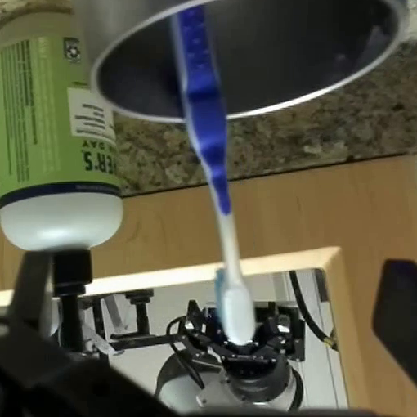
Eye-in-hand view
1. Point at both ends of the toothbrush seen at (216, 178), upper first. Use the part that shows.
(186, 9) and (245, 345)
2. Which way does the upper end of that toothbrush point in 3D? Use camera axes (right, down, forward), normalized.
[-0.17, -0.94, -0.30]
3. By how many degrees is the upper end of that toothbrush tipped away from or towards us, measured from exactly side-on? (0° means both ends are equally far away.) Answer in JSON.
{"direction": "towards", "degrees": 16}
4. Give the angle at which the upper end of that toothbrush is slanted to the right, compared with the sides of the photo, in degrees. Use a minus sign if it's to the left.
-10
